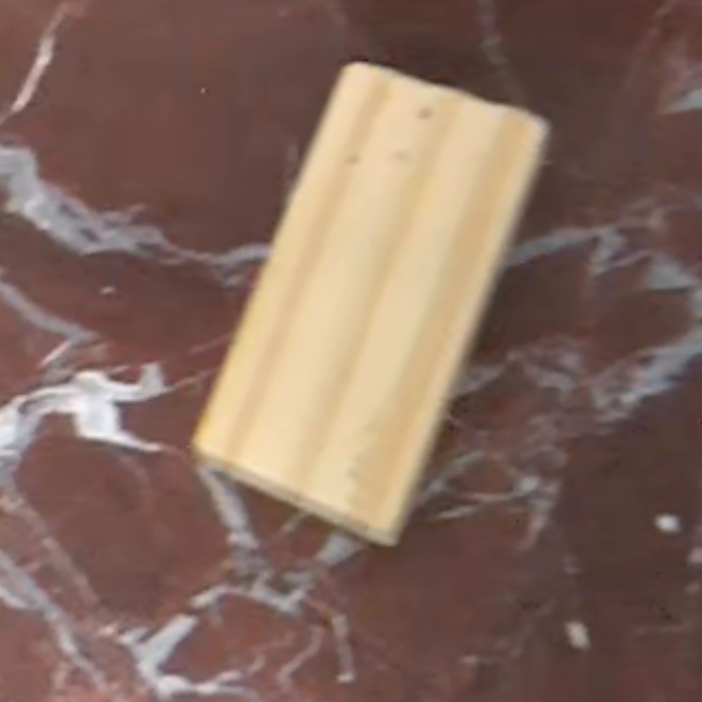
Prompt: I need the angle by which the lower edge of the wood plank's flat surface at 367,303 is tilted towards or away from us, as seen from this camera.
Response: 15° towards

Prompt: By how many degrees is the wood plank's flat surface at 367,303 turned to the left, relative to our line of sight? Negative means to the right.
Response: 3

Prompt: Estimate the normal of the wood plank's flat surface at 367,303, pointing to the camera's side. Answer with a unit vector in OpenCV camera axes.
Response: x=-0.05, y=-0.24, z=-0.97

